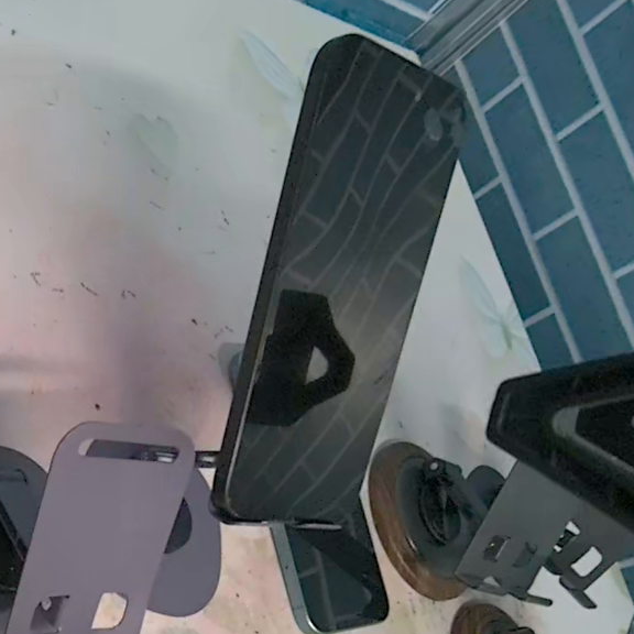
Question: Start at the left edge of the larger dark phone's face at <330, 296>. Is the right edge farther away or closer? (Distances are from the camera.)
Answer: Farther away

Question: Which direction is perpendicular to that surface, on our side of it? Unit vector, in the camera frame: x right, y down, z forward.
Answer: (0.74, 0.11, -0.66)

